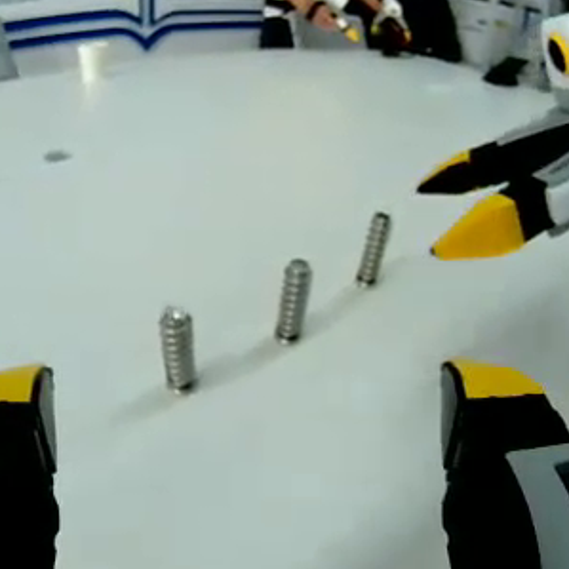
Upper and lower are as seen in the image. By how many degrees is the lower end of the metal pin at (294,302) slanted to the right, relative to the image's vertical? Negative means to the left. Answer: -10
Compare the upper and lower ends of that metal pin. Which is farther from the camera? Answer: lower
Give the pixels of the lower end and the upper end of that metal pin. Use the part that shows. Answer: (286,344) and (301,259)
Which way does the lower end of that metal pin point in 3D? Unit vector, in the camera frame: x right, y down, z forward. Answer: x=-0.11, y=0.76, z=0.64
